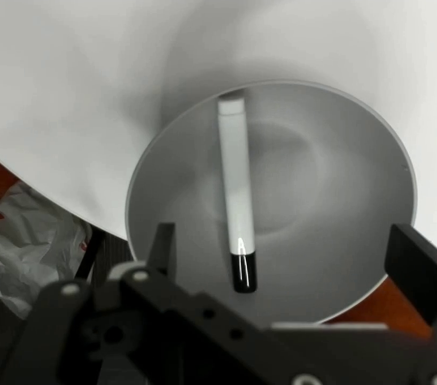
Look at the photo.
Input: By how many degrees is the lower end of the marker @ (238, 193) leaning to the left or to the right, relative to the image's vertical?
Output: 5° right.
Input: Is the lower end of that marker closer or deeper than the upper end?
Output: Deeper.
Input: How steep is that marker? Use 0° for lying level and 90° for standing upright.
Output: 1°.
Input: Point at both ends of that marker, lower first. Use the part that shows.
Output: (246, 293) and (230, 93)
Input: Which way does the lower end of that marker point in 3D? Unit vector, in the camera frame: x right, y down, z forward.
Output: (0.09, 0.90, 0.43)
